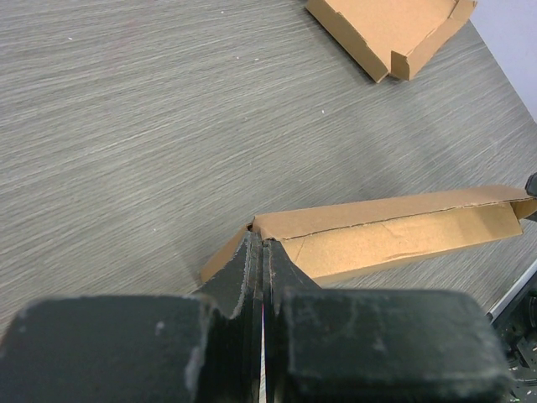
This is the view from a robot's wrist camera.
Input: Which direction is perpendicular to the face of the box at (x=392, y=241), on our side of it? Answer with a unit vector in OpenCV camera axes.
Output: x=0.37, y=-0.21, z=-0.90
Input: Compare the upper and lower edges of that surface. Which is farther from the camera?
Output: The upper edge
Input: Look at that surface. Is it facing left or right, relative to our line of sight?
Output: Right
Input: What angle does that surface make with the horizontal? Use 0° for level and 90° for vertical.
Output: 4 deg
